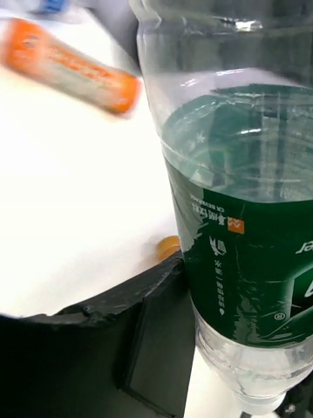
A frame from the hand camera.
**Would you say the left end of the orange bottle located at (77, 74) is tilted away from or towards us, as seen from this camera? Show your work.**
Ends: left (4, 39); right (136, 101)
Axis, right to left (right, down, forward): (-0.88, -0.24, -0.42)
Result: Towards us.

